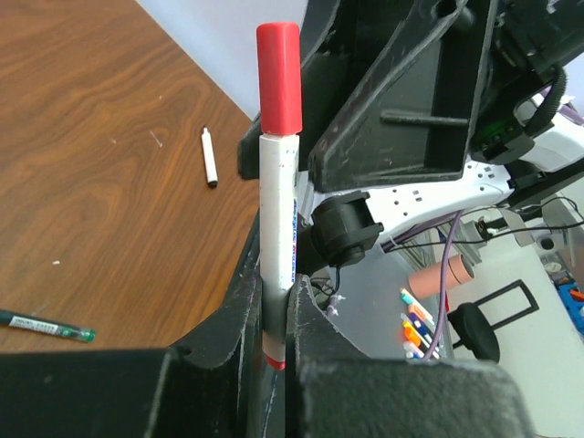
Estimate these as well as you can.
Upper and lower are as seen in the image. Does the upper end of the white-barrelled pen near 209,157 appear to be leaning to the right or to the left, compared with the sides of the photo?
Left

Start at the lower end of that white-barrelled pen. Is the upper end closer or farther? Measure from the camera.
Farther

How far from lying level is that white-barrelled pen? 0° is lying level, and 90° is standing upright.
2 deg

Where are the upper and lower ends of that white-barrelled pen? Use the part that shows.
204,126 and 213,187

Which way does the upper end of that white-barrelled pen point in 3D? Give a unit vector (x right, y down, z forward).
x=-0.22, y=-0.85, z=0.48

